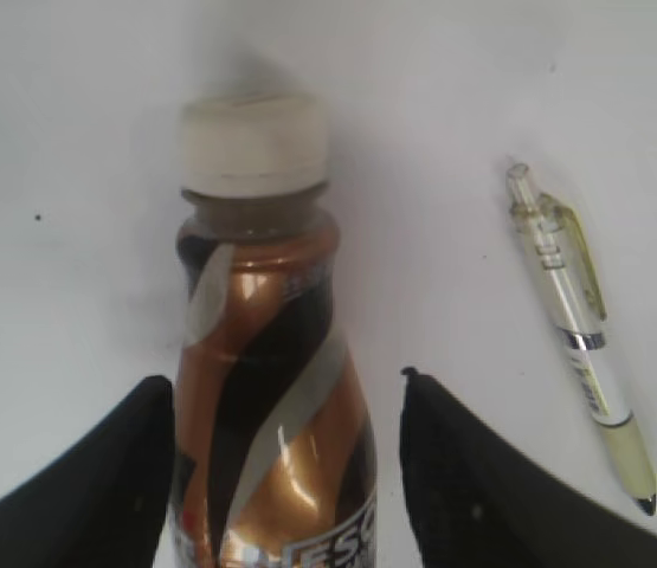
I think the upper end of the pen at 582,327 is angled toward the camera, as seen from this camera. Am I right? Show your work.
Ends: upper 524,161; lower 646,515
Axis, lower to upper (right, down, forward): [-0.42, -0.79, -0.45]
Result: yep
